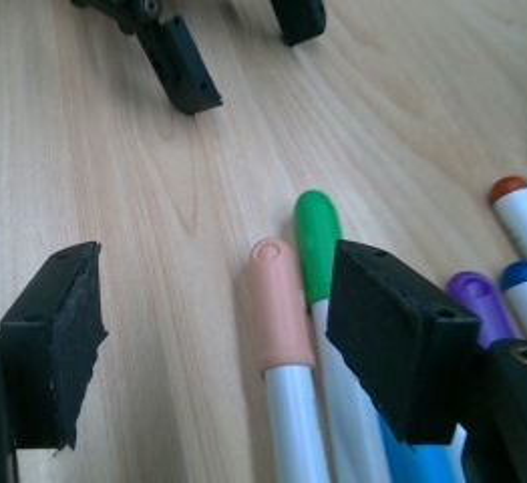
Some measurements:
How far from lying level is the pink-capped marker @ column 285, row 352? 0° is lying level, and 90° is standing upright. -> 1 degree
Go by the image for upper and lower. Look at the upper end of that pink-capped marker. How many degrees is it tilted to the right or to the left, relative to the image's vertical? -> Left by 7 degrees
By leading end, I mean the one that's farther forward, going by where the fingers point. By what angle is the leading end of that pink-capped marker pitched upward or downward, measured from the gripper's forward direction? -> Up by 43 degrees
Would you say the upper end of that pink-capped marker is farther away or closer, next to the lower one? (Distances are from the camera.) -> Farther away
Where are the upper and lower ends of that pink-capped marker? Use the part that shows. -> column 270, row 238 and column 301, row 482
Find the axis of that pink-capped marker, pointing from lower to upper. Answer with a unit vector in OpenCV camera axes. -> (-0.11, -0.88, 0.47)
